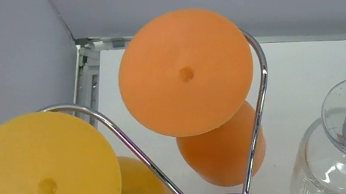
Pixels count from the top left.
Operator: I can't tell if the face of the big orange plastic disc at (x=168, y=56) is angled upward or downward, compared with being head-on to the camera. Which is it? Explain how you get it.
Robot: Normal (right, down, forward): (-0.27, -0.52, -0.81)
Result: upward
